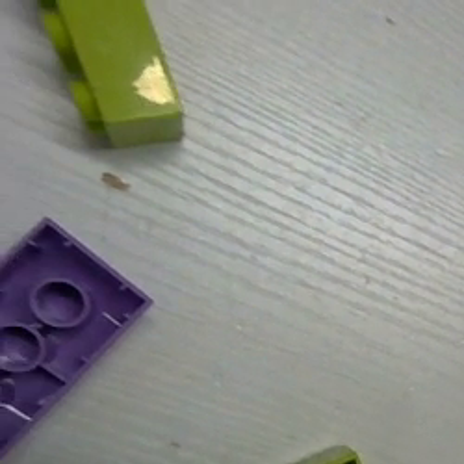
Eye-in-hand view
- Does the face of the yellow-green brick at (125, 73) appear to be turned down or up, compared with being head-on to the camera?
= Up.
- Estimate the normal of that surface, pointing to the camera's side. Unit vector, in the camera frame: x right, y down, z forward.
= [0.07, -0.10, -0.99]
